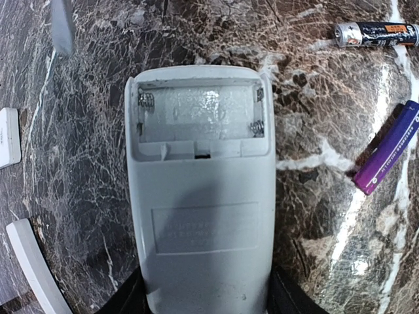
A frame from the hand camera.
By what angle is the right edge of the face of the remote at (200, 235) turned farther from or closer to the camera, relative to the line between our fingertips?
Farther from the camera by 4°
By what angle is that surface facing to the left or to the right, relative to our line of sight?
To the right by 2°
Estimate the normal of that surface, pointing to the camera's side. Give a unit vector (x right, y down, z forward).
(0.07, 0.05, -1.00)
